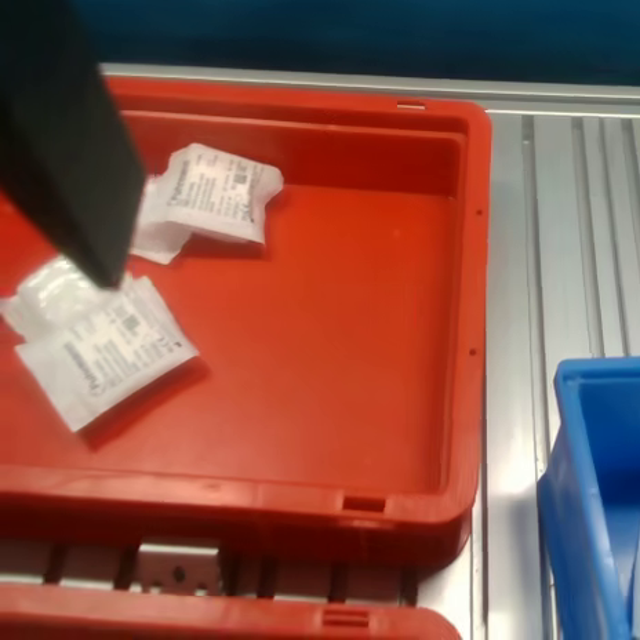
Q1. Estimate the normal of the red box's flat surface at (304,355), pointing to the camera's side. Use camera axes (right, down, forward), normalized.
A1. [-0.07, -0.52, -0.85]

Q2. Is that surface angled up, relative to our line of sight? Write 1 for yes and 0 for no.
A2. 1

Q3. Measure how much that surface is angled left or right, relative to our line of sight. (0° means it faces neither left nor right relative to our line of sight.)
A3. 6° left

